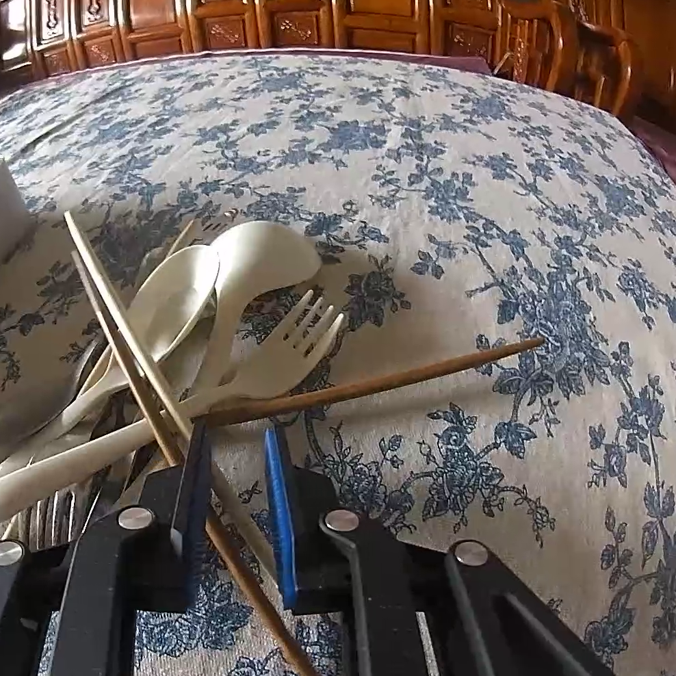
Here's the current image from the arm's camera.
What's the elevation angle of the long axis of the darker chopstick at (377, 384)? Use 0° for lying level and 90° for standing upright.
1 degree

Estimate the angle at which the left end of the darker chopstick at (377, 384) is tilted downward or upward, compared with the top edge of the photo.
13 degrees downward

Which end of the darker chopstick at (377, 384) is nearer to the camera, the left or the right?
the left end

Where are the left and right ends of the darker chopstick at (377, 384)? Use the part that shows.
(205, 420) and (545, 340)

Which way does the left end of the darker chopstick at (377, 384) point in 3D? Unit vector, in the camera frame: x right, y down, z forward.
(-0.95, 0.19, -0.24)

